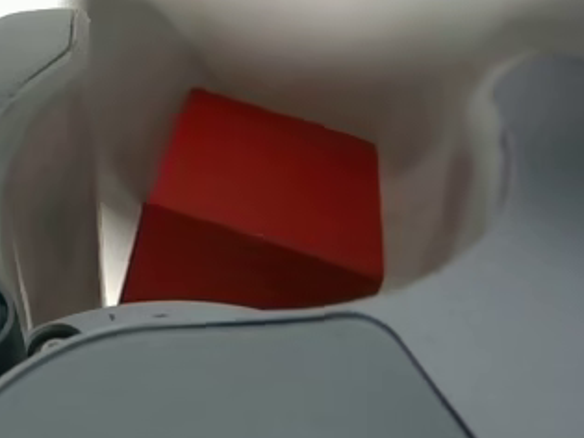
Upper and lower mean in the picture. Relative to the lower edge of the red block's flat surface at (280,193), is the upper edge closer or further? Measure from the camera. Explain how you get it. Normal (right, down, forward): x=0.31, y=-0.72, z=-0.62
Result: further
